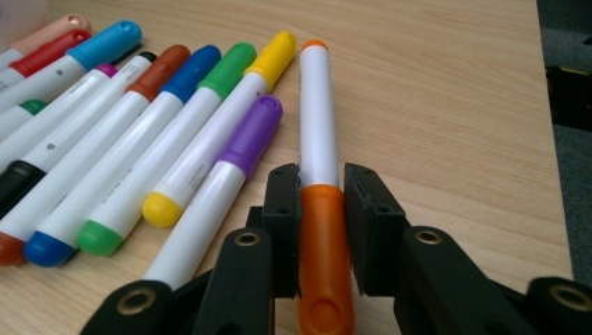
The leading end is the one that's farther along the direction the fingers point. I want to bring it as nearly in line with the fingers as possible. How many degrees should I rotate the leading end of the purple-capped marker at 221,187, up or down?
turn it 41° down
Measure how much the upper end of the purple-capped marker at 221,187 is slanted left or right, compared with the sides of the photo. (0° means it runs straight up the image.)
31° right
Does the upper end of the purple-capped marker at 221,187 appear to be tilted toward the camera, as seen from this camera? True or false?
false
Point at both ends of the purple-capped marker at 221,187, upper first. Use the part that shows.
274,97 and 163,287
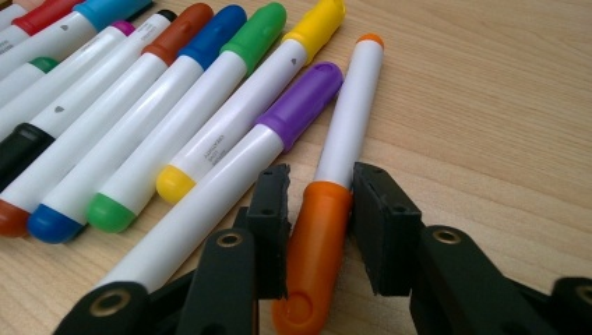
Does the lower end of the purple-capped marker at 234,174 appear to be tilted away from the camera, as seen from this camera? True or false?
false
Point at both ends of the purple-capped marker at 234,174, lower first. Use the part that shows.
116,300 and 336,66
